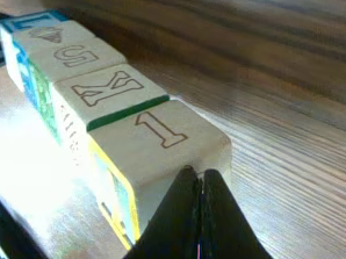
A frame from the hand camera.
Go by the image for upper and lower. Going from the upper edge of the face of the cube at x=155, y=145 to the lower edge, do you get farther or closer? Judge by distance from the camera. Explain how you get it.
Normal (right, down, forward): x=-0.08, y=-0.78, z=-0.62
Result: closer
